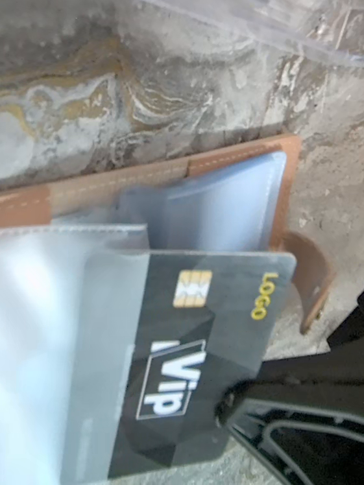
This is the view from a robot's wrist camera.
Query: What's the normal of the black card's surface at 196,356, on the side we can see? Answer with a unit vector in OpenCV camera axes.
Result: (0.37, 0.55, -0.75)
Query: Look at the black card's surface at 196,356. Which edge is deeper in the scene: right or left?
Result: The right edge
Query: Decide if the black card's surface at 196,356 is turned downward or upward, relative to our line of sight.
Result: Downward
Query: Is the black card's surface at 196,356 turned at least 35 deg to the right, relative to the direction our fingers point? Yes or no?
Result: No
